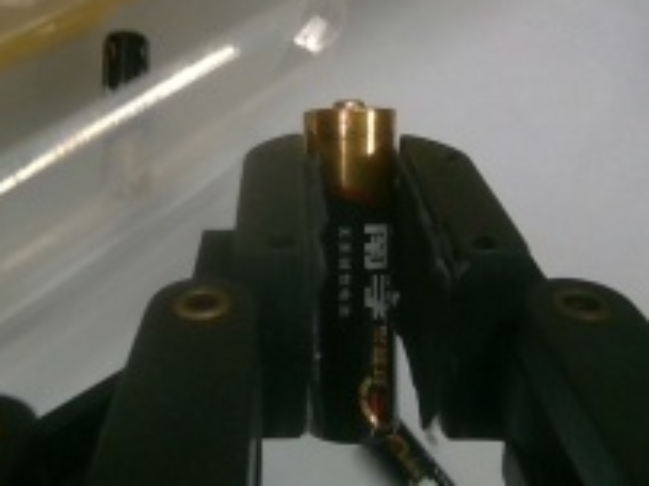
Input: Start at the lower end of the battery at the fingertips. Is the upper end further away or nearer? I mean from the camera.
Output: Nearer.
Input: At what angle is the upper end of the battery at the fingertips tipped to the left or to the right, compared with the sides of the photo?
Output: 1° left.
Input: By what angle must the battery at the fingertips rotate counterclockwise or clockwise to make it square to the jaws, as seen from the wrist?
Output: Turn it 1° CW.
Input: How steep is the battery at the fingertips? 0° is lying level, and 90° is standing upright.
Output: 24°.
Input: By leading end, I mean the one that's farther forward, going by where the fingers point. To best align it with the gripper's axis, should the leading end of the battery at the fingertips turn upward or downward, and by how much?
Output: Turn it 71° down.
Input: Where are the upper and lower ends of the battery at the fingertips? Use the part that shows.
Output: (x=354, y=100) and (x=358, y=440)
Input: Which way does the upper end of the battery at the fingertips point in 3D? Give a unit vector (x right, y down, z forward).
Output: x=-0.01, y=-0.99, z=-0.10
